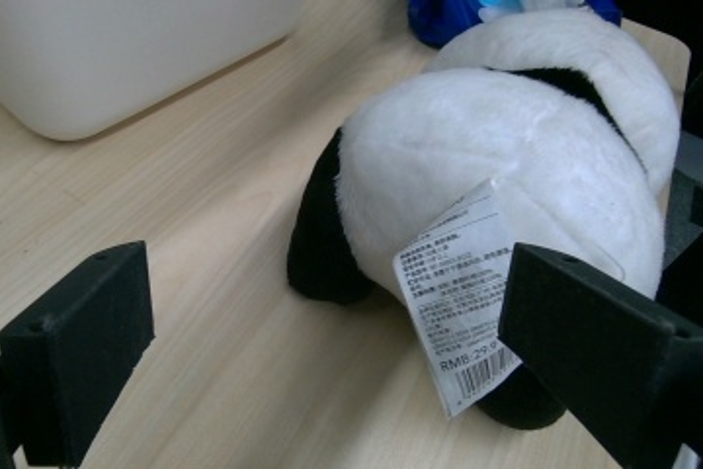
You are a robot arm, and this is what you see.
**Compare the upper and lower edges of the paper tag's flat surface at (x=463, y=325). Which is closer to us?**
Upper

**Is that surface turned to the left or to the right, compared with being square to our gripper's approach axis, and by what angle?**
9° left

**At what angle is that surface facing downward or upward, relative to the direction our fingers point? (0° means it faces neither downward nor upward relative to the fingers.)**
10° up

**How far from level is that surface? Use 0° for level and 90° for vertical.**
45°

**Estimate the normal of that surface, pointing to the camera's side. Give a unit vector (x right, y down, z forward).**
[-0.02, 0.14, -0.99]

